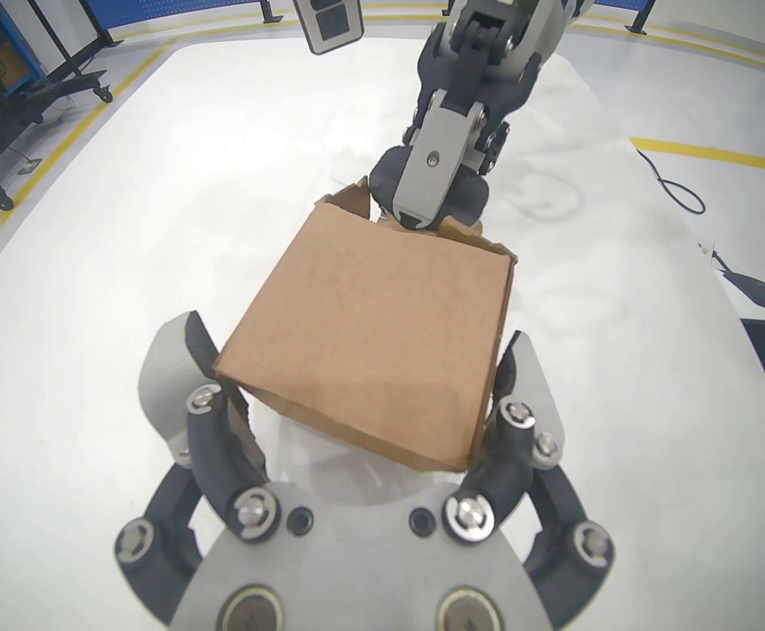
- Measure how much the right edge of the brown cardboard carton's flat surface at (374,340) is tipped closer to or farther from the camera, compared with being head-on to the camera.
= 0 deg
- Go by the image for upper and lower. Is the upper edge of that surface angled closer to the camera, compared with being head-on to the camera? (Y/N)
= N
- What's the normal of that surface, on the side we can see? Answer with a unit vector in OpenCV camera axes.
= [0.02, -0.49, -0.87]
